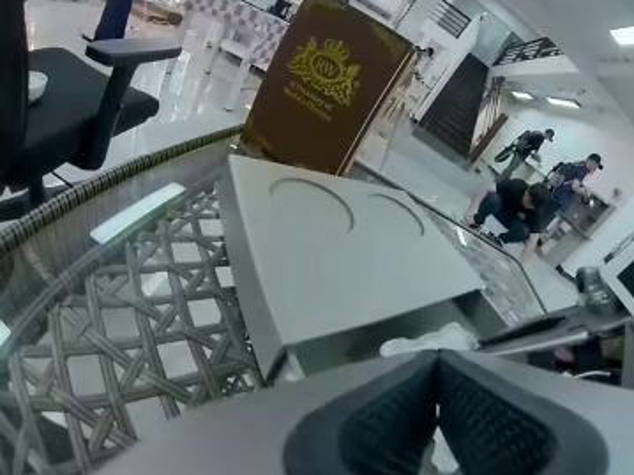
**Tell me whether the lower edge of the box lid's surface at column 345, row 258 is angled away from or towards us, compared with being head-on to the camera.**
towards

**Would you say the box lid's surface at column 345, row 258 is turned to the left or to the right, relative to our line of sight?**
right

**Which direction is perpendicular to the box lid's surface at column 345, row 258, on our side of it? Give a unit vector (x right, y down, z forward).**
x=0.38, y=-0.70, z=-0.61

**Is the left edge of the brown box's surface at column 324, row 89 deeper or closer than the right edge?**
deeper

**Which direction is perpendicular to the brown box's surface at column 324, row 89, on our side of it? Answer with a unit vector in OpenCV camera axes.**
x=-0.39, y=0.46, z=-0.80

